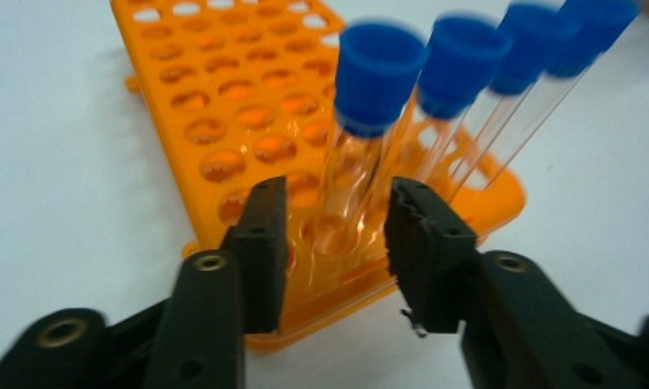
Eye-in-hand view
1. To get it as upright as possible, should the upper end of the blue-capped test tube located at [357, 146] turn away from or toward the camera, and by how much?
turn it 5 deg away from the camera
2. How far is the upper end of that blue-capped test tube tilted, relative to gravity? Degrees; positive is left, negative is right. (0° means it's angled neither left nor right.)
0
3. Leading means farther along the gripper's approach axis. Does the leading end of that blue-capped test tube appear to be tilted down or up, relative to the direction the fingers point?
down
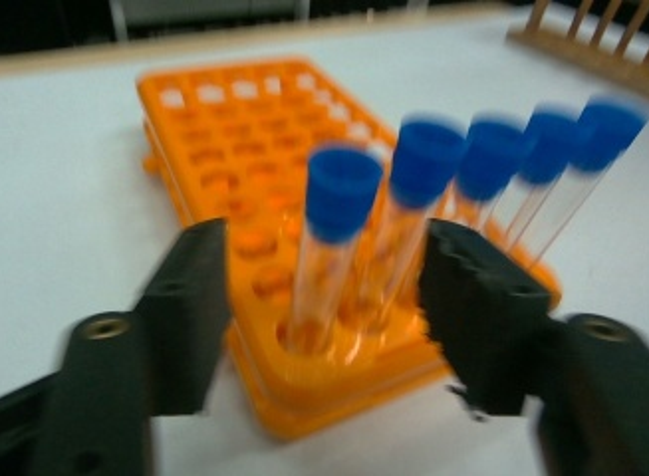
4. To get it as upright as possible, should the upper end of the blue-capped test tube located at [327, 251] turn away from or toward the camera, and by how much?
turn it 4 deg away from the camera
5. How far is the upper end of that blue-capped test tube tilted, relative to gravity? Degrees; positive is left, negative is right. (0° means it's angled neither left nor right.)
-2
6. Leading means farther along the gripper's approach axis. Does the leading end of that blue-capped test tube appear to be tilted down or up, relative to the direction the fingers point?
down
